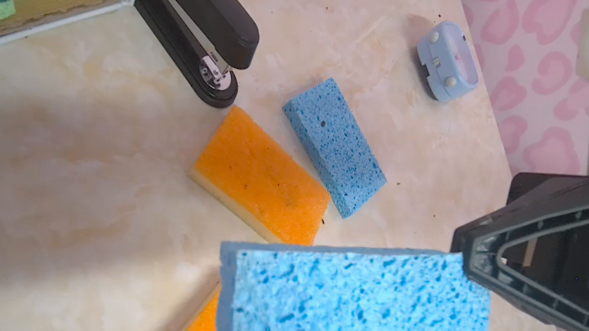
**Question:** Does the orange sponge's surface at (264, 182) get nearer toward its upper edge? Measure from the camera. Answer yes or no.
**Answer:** no

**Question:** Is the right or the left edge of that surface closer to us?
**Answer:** left

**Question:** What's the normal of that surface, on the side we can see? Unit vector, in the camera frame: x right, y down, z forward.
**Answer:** [0.59, -0.36, -0.72]

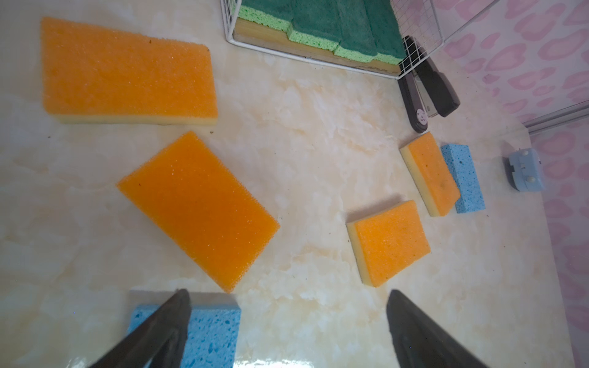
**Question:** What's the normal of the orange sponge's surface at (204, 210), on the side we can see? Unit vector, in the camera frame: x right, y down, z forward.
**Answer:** [0.49, -0.22, -0.85]

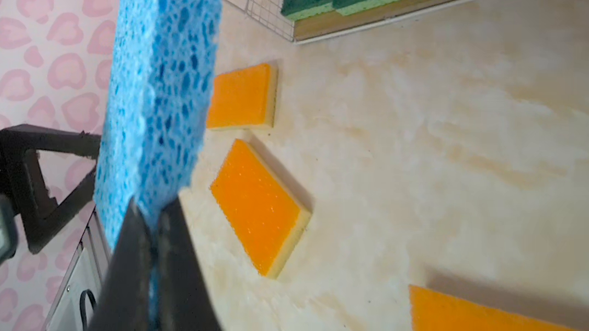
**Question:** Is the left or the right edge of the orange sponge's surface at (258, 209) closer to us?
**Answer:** right

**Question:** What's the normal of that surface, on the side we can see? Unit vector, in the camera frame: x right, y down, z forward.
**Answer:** [-0.62, -0.22, -0.75]

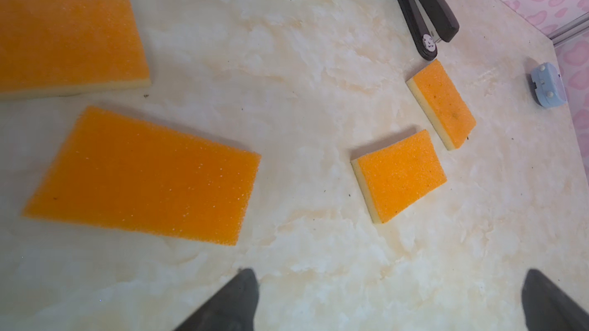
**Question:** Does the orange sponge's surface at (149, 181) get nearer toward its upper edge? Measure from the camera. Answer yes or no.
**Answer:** no

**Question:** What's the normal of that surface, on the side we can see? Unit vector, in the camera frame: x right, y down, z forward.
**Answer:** [0.36, -0.22, -0.91]

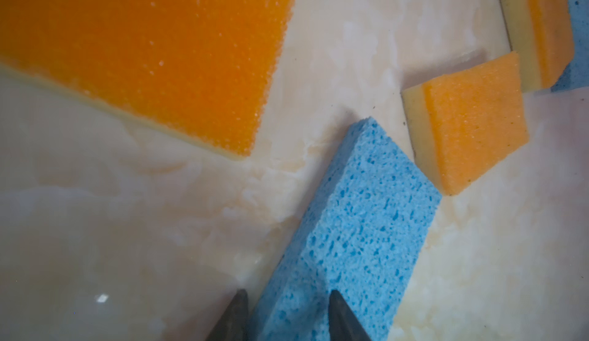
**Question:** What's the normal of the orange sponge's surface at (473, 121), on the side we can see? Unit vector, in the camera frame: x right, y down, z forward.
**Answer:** [0.42, -0.02, -0.91]

